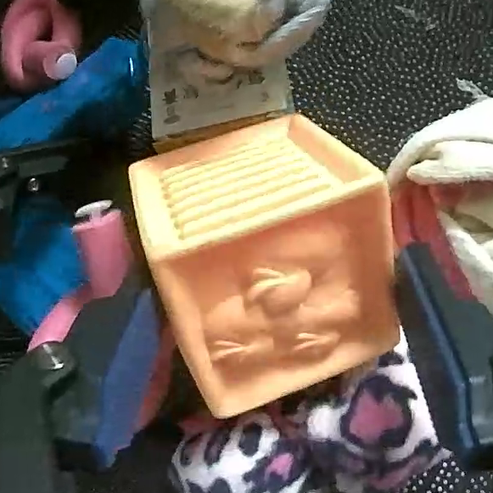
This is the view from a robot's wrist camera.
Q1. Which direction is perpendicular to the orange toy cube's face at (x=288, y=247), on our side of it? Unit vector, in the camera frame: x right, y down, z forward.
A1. (0.18, 0.35, -0.92)

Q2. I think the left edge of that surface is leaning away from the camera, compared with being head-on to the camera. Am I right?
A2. no

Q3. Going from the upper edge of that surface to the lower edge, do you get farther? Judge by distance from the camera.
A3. yes

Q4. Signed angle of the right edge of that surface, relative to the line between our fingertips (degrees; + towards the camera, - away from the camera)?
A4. -14

